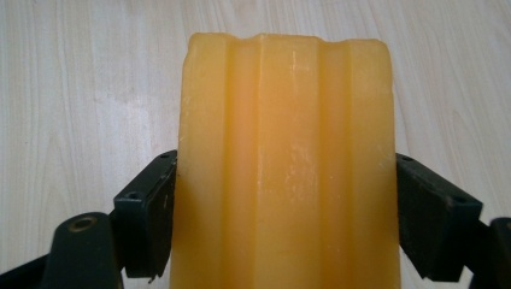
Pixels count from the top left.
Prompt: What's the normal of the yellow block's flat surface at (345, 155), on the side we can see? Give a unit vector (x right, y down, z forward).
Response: x=-0.01, y=-0.11, z=-0.99

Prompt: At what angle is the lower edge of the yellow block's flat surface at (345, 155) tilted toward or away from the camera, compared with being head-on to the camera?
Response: Toward the camera by 4°

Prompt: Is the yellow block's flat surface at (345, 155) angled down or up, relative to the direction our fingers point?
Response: Up

